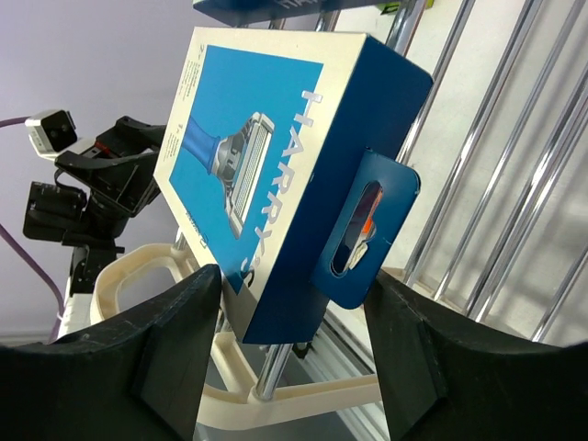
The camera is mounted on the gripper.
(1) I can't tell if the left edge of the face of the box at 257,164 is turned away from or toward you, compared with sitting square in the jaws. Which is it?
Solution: away from me
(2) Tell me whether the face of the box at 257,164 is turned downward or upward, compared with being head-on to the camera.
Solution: upward
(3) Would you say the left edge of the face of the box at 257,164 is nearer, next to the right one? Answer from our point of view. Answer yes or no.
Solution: no
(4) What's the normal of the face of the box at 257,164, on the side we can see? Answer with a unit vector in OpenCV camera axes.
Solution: (-0.80, -0.14, -0.59)
